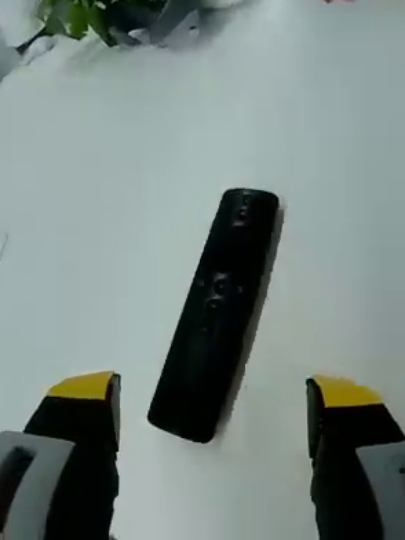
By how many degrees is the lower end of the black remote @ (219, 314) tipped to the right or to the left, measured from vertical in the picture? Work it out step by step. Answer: Ends: lower (176, 436); upper (259, 189)
Result: 18 deg left
